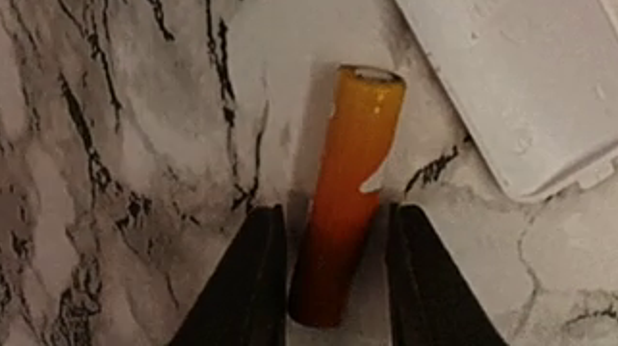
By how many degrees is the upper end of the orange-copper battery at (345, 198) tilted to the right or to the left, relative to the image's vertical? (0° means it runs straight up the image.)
Right by 14°
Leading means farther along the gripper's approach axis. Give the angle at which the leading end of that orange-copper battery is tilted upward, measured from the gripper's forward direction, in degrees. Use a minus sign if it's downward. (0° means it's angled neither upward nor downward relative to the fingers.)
68
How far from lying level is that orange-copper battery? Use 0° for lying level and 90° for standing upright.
3°
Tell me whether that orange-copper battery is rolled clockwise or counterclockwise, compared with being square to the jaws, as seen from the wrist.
CW
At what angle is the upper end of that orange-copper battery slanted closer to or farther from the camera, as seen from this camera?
Closer by 29°
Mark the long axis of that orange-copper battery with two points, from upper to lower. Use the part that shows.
(376, 68) and (312, 326)
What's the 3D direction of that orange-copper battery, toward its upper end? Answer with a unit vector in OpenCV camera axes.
x=0.19, y=-0.87, z=-0.45
